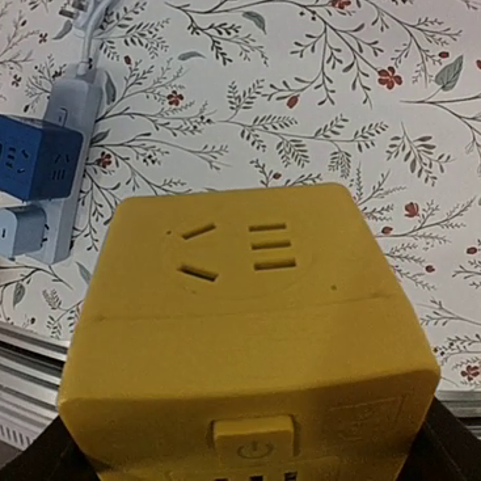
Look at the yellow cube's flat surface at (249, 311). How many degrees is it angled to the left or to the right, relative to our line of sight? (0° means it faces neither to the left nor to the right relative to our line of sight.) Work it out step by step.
Normal (right, down, forward): [-0.05, -0.79, -0.61]
Result: 3° left
